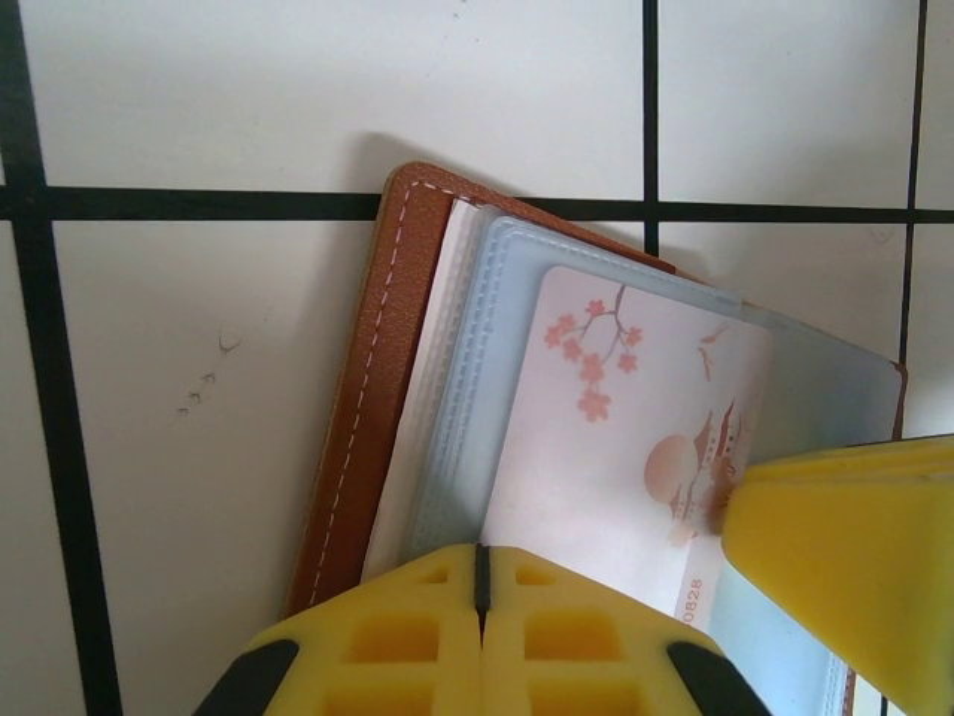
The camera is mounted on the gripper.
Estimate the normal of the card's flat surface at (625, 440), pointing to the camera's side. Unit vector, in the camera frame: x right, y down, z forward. [0.45, 0.11, -0.89]
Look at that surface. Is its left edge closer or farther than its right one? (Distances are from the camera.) closer
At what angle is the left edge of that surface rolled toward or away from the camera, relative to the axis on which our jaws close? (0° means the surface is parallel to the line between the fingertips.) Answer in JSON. {"direction": "toward", "degrees": 27}
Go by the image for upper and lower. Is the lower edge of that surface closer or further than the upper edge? further
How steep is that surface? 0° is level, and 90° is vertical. 3°
